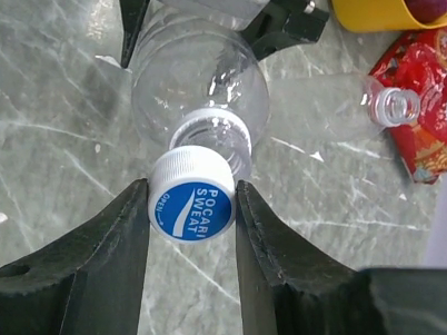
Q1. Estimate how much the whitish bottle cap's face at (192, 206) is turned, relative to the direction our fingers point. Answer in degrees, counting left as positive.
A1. -6

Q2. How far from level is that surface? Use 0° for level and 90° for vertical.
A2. 32 degrees

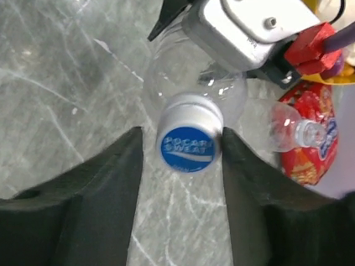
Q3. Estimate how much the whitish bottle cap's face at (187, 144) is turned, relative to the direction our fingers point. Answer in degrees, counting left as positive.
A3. 7

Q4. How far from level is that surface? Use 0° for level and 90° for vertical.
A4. 49 degrees

